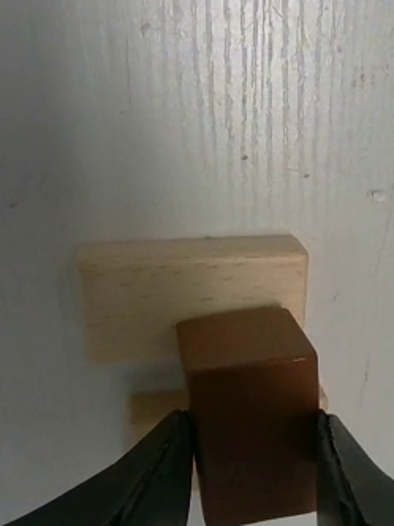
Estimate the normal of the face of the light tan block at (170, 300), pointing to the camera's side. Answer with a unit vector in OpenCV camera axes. (0.10, 0.34, -0.94)
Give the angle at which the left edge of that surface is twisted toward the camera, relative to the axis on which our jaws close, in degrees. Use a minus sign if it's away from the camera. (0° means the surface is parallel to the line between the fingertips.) 13
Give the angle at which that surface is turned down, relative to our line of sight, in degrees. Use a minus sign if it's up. 23
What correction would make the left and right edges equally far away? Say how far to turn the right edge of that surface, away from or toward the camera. Turn it 4° toward the camera
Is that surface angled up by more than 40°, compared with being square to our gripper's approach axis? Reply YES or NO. NO
